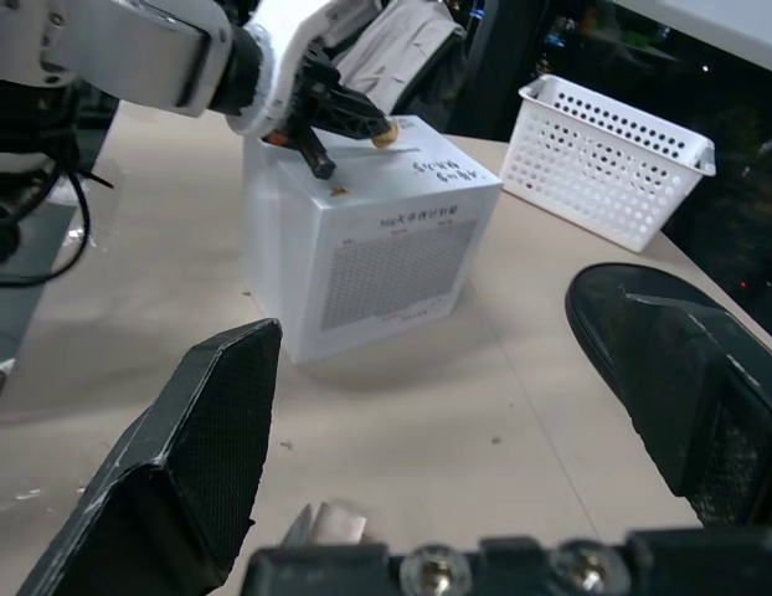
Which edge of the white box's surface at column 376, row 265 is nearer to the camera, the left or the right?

left

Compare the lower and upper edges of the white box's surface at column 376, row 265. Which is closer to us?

upper

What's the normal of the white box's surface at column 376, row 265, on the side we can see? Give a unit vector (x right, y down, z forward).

[0.55, 0.64, -0.54]

